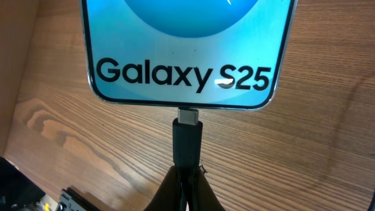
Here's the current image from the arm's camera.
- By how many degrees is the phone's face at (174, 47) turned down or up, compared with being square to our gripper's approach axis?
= Up by 7 degrees.
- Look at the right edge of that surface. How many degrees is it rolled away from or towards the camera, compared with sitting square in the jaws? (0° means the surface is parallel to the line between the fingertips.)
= Away by 1 degree.
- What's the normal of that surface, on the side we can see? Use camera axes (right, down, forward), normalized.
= [0.02, 0.30, -0.95]
